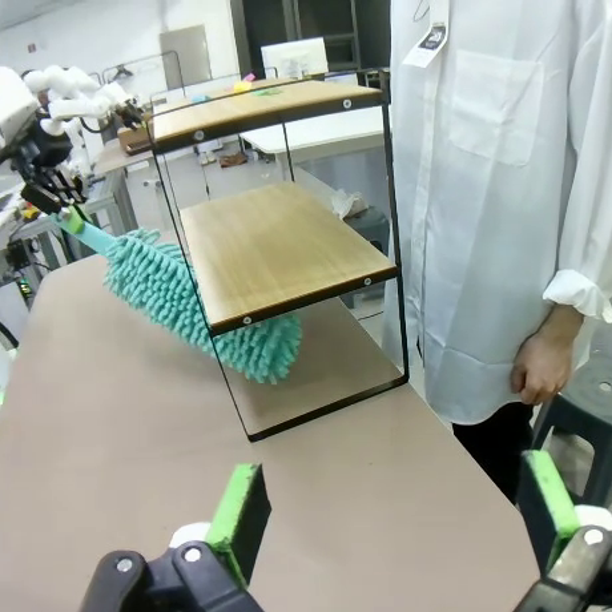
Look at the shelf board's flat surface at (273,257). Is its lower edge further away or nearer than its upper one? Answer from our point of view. nearer
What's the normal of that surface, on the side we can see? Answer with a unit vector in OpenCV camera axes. (-0.17, -0.84, -0.52)
